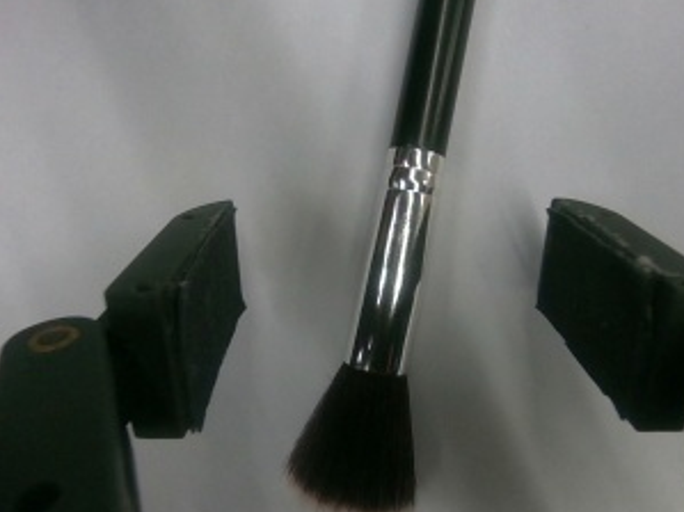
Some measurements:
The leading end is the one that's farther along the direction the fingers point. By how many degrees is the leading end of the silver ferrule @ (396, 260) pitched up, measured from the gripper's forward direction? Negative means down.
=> 68
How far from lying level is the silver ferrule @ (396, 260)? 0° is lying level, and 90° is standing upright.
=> 4 degrees
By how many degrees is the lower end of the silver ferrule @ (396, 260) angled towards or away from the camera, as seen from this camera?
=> towards by 3 degrees
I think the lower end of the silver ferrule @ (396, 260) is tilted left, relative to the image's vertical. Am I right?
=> yes
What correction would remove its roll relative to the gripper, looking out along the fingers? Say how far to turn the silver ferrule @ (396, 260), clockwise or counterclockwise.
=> turn it counterclockwise by 11 degrees
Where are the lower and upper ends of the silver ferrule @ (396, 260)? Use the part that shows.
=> (375, 373) and (417, 147)
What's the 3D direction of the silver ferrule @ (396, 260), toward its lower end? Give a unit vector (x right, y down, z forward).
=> [-0.19, 0.98, -0.04]
